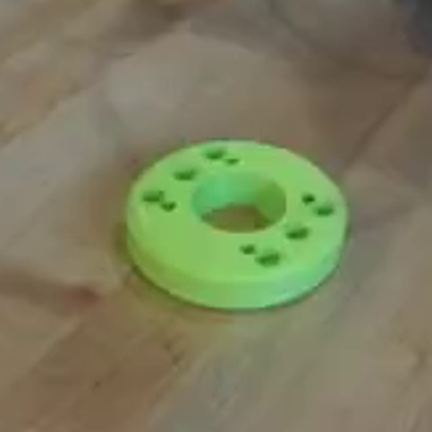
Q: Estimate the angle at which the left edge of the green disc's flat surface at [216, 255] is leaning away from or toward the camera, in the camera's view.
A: 2° toward
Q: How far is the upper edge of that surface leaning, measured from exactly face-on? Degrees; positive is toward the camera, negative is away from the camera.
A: -46
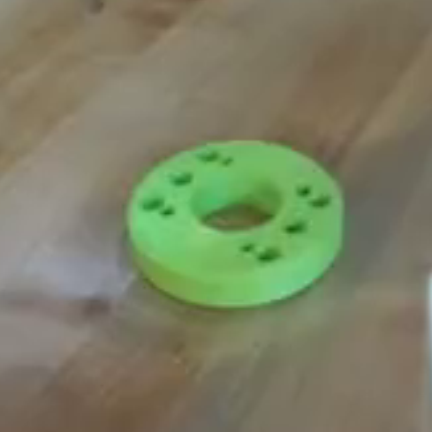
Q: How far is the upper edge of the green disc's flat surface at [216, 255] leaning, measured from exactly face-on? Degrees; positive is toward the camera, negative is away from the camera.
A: -46
